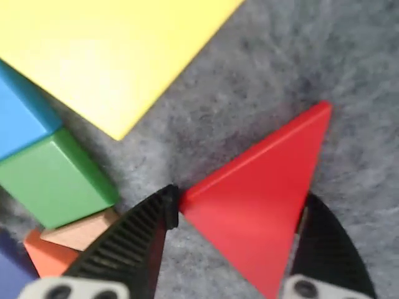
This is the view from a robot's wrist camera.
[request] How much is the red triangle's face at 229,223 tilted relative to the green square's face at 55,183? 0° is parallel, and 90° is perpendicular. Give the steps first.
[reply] Normal (right, down, forward): [-0.04, 0.52, -0.85]
Other normal: [-0.03, 0.52, -0.85]
Result: 0 degrees
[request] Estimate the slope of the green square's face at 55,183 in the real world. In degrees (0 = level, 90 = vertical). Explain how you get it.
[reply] Normal (right, down, forward): [-0.03, 0.52, -0.85]
Up: [-0.05, 0.50, -0.86]
Result: 2 degrees
